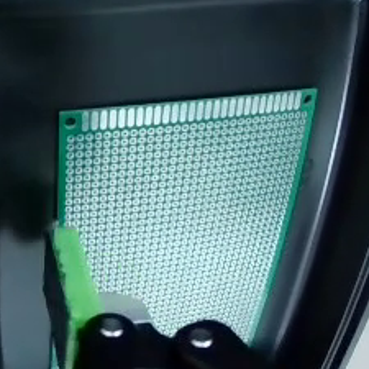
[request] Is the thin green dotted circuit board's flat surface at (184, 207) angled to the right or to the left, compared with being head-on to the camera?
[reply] Right.
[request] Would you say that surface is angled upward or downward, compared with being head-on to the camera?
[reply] Down.
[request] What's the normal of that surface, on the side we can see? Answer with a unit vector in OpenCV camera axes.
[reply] (0.37, 0.53, -0.76)
